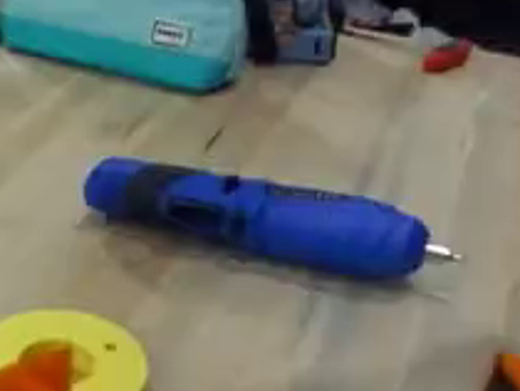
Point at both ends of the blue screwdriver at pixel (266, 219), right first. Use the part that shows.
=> (459, 261) and (86, 180)
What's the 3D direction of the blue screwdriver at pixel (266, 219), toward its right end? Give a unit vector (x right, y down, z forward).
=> x=0.96, y=0.22, z=-0.18
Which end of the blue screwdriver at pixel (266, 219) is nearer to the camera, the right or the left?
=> Right.
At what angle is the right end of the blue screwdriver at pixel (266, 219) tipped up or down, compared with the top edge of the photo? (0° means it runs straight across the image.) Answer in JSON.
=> {"direction": "down", "degrees": 12}
